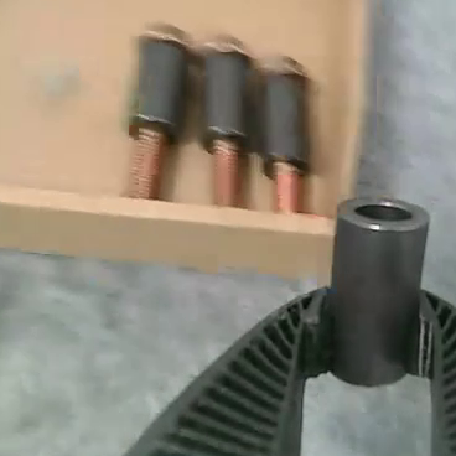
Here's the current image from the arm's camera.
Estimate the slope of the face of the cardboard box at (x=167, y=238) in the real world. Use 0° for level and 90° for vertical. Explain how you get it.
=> Normal (right, down, forward): x=-0.15, y=0.90, z=-0.41
Up: x=-0.06, y=-0.48, z=-0.88
Result: 87 degrees.
